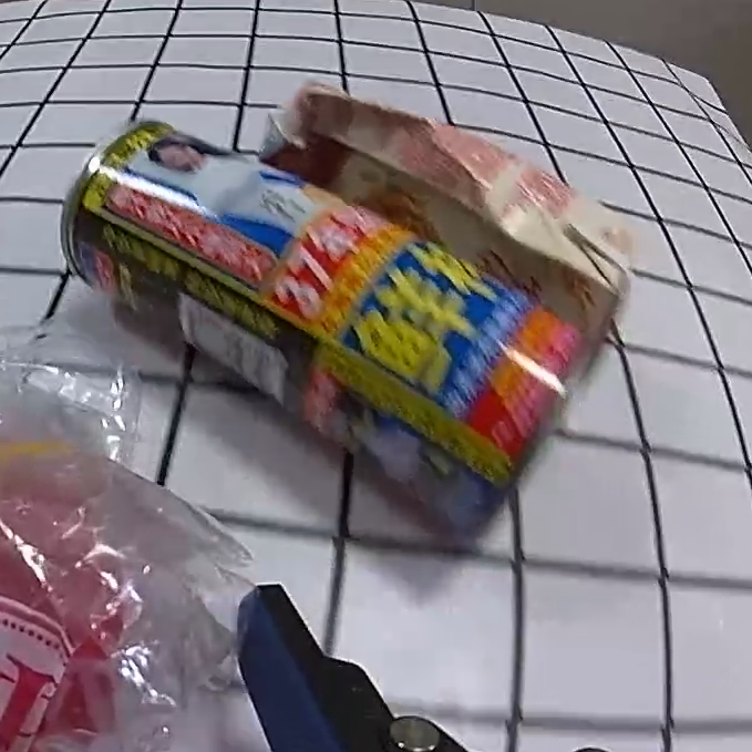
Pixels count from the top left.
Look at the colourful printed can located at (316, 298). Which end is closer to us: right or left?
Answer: the right end
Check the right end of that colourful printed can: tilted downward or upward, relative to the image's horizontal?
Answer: down
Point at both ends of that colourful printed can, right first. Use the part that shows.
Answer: (535, 450) and (82, 167)
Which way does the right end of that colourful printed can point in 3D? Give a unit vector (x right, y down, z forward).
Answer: x=0.82, y=0.54, z=-0.21
